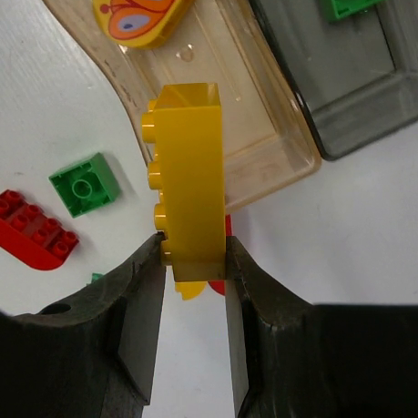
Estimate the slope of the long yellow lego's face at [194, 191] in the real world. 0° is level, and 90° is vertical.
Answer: 11 degrees
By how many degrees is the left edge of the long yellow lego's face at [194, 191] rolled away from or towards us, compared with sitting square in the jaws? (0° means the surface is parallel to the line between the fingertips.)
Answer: Towards us by 3 degrees
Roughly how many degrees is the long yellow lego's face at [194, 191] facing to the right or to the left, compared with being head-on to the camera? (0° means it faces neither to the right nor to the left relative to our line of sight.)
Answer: To the right by 1 degree
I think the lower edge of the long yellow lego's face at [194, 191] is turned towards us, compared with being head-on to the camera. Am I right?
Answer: Nope
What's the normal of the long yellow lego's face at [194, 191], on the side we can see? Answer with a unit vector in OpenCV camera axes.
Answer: x=0.04, y=0.56, z=-0.82
